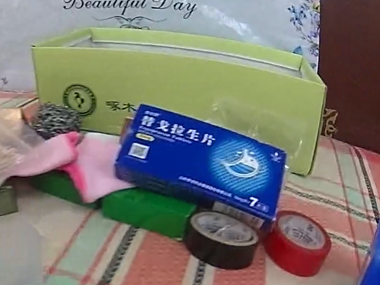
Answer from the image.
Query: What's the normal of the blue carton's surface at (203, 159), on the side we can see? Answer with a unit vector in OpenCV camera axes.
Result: [0.10, -0.59, -0.80]
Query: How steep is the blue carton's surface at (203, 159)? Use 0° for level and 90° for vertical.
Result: 31 degrees
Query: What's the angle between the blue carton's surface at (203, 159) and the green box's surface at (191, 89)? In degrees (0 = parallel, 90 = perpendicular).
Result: 61 degrees
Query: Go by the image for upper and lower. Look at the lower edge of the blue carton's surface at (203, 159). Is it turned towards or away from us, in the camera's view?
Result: Towards
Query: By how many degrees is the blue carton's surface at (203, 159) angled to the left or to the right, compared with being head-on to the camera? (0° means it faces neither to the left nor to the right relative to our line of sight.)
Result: Right by 10 degrees
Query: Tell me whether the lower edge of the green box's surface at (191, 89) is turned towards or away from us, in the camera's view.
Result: Away
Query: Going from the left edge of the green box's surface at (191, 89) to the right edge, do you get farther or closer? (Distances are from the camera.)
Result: Closer
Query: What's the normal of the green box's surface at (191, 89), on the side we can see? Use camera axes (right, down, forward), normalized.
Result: [-0.18, 0.37, -0.91]
